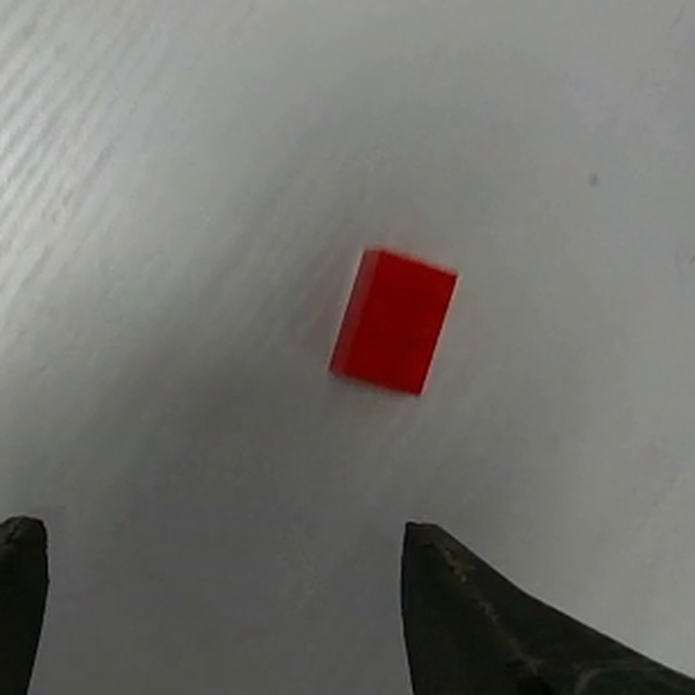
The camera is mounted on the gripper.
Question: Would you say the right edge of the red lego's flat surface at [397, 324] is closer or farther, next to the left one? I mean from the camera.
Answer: Farther.

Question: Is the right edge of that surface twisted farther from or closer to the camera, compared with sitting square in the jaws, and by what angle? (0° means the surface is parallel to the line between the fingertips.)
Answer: 7 degrees farther from the camera.

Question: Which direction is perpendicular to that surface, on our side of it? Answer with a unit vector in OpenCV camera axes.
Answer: [0.22, 0.11, -0.97]

